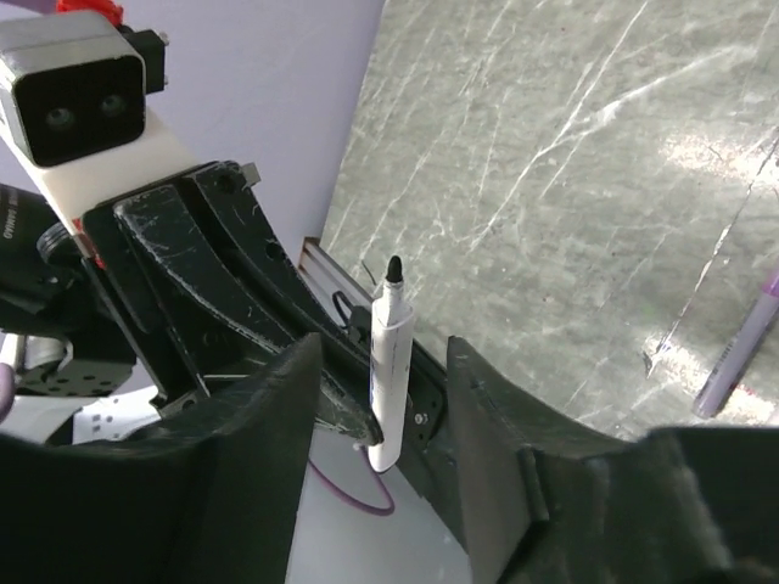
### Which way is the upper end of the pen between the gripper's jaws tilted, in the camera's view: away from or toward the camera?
Toward.

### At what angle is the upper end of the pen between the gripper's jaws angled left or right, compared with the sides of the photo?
Right by 1°.

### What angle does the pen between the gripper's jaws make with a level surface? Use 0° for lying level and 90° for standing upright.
24°.

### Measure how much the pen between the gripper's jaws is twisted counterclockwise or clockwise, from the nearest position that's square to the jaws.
Clockwise by 2°.

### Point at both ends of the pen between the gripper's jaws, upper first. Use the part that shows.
(392, 255) and (388, 473)

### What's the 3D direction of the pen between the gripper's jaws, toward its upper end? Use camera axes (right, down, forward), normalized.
(0.01, -0.77, -0.64)

